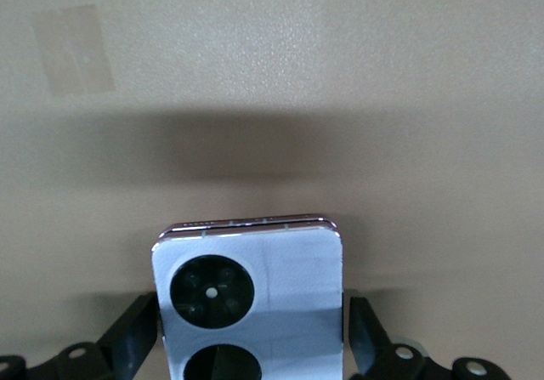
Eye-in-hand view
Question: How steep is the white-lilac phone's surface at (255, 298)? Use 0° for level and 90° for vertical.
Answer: 1 degree.

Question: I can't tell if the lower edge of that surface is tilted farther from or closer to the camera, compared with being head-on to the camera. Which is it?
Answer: Farther.

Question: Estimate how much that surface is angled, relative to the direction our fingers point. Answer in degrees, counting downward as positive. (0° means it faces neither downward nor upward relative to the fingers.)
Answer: 7

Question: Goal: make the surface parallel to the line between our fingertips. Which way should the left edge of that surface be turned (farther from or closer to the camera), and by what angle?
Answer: Turn it 4 degrees farther from the camera.

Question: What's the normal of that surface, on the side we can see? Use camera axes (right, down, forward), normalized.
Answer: x=0.07, y=0.24, z=-0.97

